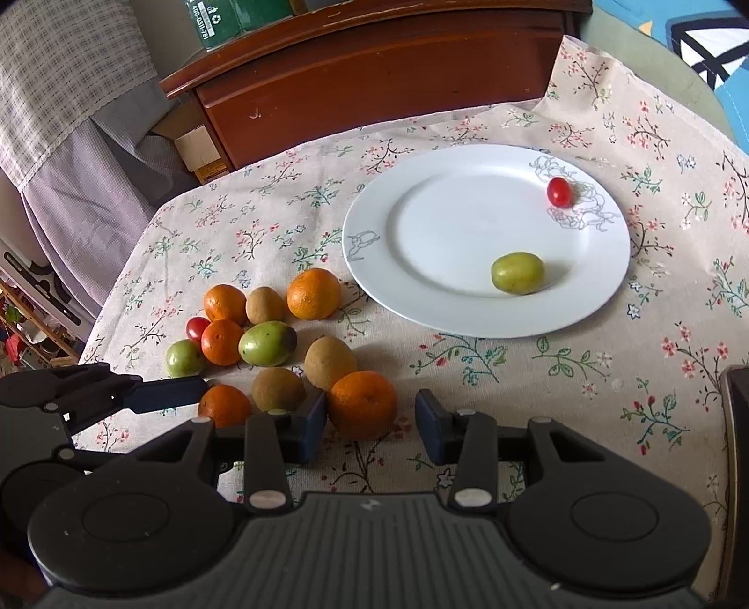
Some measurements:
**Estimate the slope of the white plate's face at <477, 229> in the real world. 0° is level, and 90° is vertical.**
2°

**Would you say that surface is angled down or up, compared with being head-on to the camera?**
up

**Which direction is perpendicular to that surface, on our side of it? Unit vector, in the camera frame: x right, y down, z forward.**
x=-0.22, y=-0.61, z=-0.76

